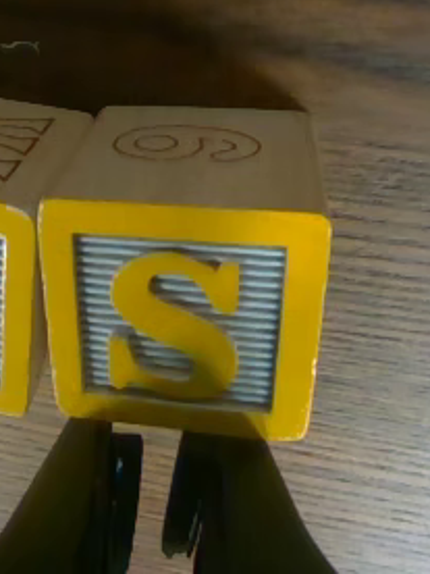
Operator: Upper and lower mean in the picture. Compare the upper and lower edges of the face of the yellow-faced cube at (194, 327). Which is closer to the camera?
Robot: Upper
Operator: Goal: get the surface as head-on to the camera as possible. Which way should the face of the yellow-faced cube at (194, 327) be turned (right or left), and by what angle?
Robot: Turn it 5 degrees right
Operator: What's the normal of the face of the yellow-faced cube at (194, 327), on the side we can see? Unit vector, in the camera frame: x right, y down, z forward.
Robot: [-0.04, 0.52, -0.85]
